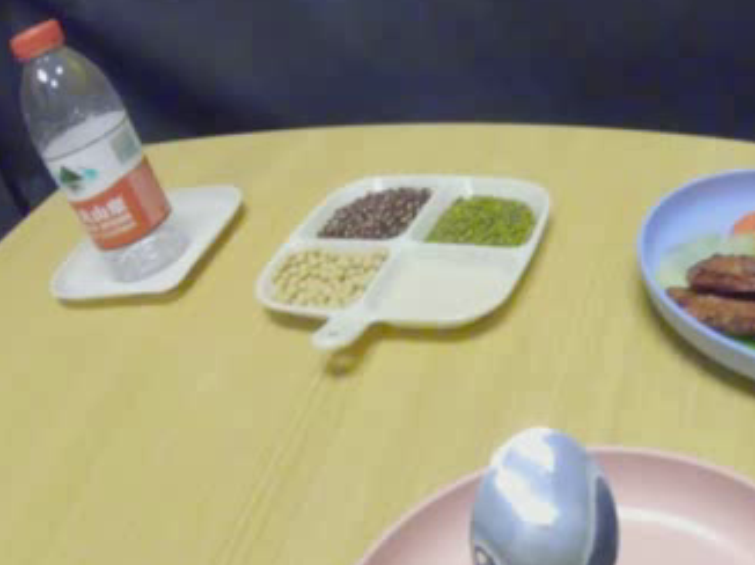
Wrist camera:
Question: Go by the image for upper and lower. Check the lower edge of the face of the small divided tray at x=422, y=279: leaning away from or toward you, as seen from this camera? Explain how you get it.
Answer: Normal (right, down, forward): (-0.17, -0.78, -0.60)
Result: Toward me

